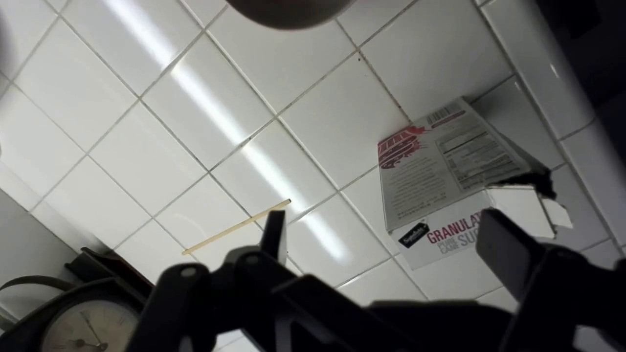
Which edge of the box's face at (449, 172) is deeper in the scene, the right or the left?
left
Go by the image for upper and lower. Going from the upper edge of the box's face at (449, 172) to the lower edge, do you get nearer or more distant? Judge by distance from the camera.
nearer
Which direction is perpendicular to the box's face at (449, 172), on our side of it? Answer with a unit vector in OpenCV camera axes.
x=-0.57, y=-0.75, z=-0.34
